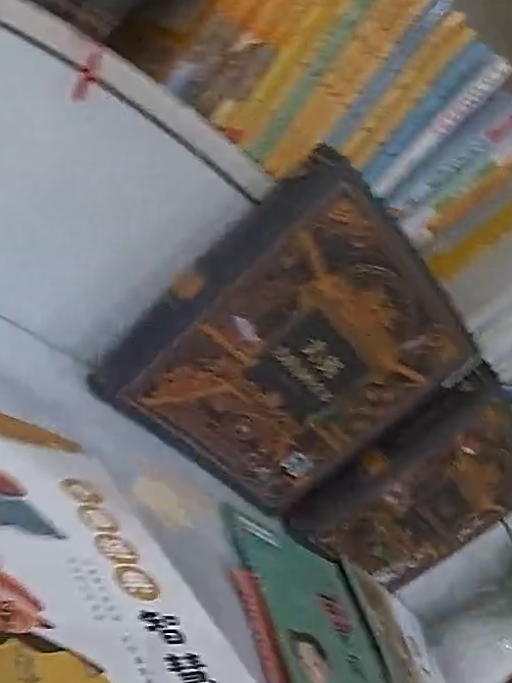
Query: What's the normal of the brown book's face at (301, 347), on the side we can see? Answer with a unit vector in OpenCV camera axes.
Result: [0.30, 0.50, -0.81]
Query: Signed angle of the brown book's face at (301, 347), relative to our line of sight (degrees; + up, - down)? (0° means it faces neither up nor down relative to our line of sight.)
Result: -33
